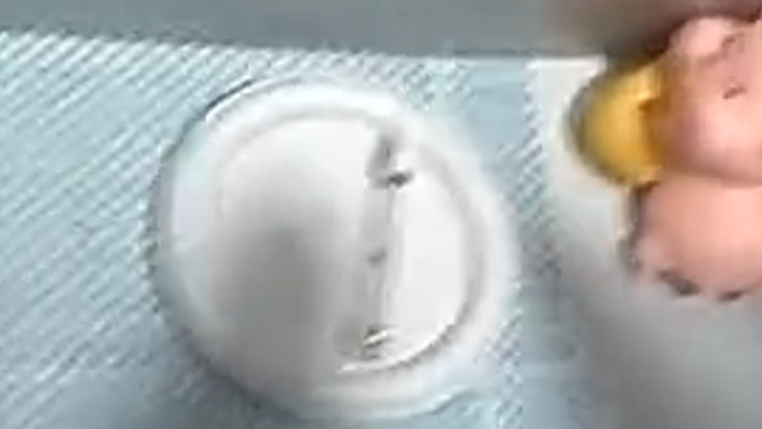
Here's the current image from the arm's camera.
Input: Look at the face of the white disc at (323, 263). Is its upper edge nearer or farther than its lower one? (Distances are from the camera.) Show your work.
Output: Normal (right, down, forward): [0.37, -0.35, -0.86]
Result: farther
